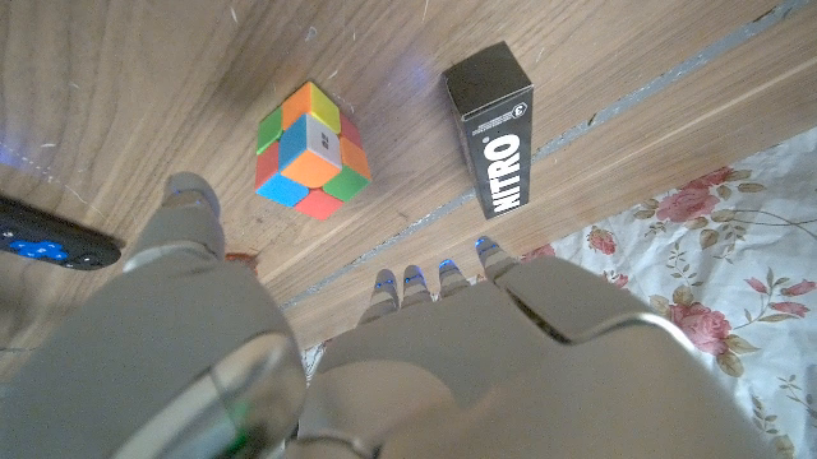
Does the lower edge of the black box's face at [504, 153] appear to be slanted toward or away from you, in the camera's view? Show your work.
Normal (right, down, forward): x=0.21, y=0.85, z=-0.48
Result: away from me
